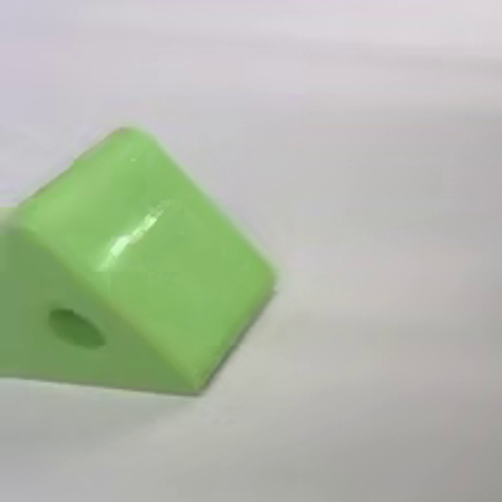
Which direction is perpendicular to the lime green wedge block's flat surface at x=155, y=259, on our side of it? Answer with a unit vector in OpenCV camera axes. [0.65, -0.32, -0.69]
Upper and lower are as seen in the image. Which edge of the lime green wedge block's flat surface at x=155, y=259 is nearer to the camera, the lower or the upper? Lower.
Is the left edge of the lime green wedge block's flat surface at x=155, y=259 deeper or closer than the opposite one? Closer.
